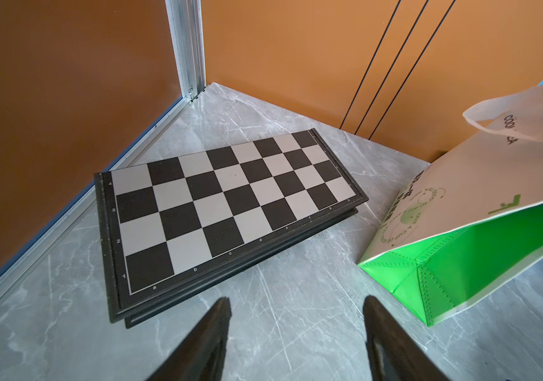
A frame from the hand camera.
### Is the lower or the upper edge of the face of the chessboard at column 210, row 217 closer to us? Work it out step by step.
Normal (right, down, forward): [0.15, -0.58, -0.80]
Result: the lower edge

